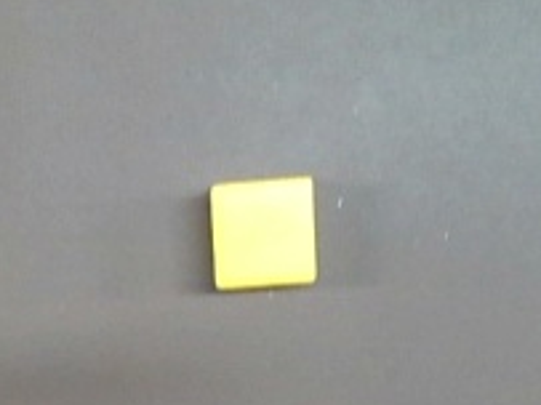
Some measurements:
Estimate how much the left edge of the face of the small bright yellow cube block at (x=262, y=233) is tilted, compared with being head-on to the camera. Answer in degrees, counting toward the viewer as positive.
-3
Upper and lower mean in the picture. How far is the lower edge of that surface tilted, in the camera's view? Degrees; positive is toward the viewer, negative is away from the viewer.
-3
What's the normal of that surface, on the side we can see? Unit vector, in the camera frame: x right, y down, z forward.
(-0.04, 0.02, -1.00)
